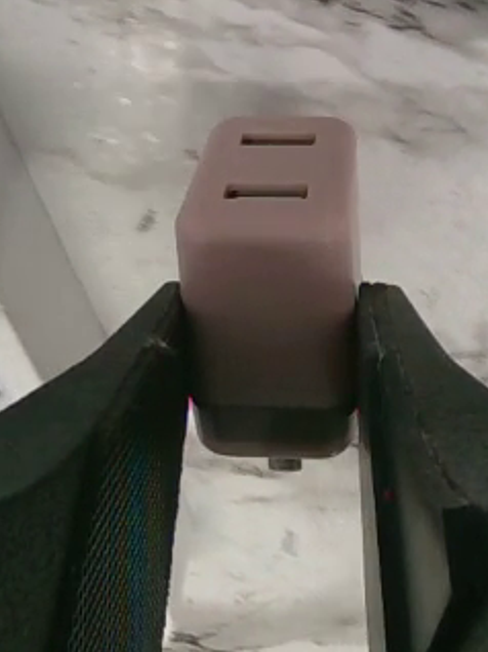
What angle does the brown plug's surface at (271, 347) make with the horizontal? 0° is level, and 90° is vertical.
3 degrees
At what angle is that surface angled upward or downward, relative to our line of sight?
down by 37 degrees
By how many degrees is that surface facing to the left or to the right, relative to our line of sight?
left by 7 degrees
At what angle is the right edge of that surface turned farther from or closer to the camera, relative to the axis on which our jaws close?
closer by 4 degrees
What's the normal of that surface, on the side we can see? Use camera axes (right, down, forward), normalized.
x=-0.13, y=0.58, z=-0.81
